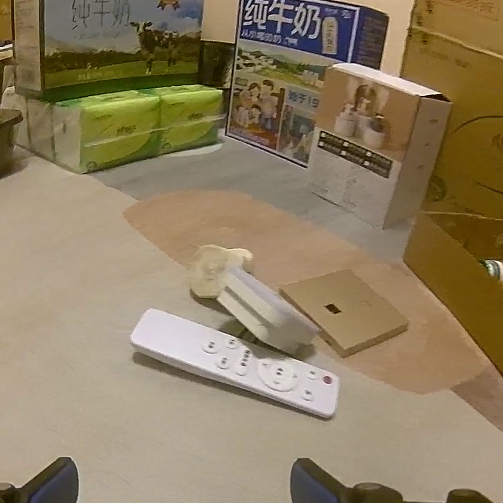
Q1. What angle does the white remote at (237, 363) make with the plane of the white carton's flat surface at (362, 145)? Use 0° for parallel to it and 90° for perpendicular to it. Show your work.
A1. Ends: right (339, 400); left (134, 326)
Axis, left to right (right, down, forward): [0.95, 0.32, -0.06]
Other normal: [-0.66, 0.28, -0.69]
Result: 30 degrees.

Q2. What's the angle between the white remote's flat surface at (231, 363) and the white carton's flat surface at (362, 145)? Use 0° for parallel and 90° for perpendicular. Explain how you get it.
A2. Normal (right, down, forward): [0.22, -0.77, -0.60]
Other normal: [-0.66, 0.28, -0.69]
Result: 87 degrees.

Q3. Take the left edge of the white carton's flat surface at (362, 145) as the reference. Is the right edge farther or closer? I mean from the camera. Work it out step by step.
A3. Normal (right, down, forward): [-0.66, 0.28, -0.69]
Result: Closer.

